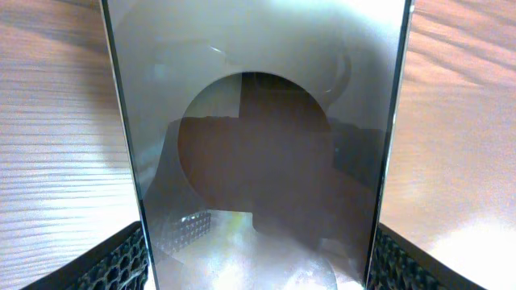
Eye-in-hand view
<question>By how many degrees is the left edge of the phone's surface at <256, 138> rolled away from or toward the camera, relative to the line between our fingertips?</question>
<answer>0 degrees.</answer>
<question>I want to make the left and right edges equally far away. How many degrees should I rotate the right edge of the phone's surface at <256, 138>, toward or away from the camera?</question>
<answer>Turn it 1 degree away from the camera.</answer>
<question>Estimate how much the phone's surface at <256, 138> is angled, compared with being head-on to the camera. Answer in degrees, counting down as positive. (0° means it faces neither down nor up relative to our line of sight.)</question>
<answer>16</answer>
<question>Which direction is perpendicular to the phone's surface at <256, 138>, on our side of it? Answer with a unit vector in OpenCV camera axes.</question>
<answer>[-0.02, 0.30, -0.95]</answer>
